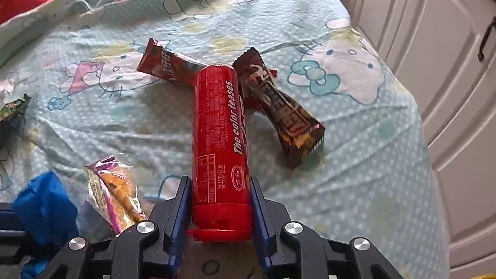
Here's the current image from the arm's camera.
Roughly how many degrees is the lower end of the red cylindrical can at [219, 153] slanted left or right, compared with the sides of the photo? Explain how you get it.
Ends: lower [223, 242]; upper [215, 64]
Result: right by 2 degrees
